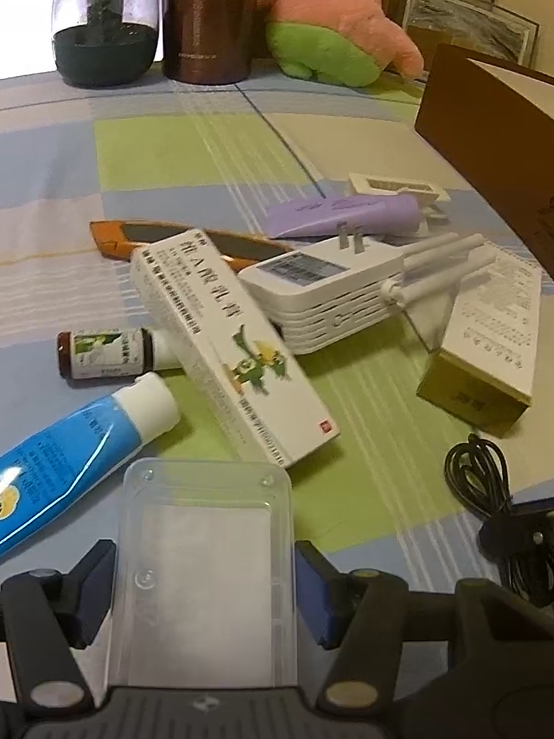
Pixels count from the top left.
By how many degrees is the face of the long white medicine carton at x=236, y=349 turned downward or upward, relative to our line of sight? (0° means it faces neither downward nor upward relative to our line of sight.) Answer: 28 degrees upward
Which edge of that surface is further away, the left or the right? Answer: the right edge
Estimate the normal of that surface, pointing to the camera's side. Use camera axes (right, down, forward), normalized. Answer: x=0.32, y=-0.43, z=-0.84
